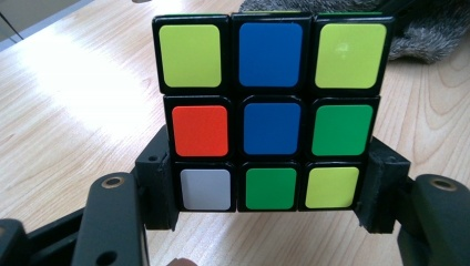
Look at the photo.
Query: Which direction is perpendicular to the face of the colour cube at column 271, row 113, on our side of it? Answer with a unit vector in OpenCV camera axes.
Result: (-0.04, 0.35, -0.93)
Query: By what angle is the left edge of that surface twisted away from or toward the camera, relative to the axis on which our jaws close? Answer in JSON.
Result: {"direction": "away", "degrees": 2}
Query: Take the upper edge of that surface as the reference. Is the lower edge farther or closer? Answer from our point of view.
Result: Farther
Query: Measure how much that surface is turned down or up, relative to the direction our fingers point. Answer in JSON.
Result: {"direction": "down", "degrees": 2}
